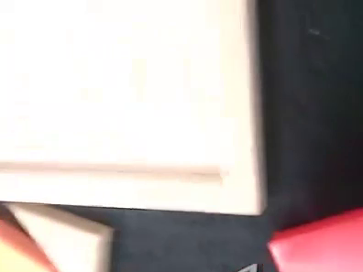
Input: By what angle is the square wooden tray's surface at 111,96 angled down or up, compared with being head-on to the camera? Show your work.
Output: Normal (right, down, forward): [-0.44, 0.22, -0.87]
Result: 11° down.
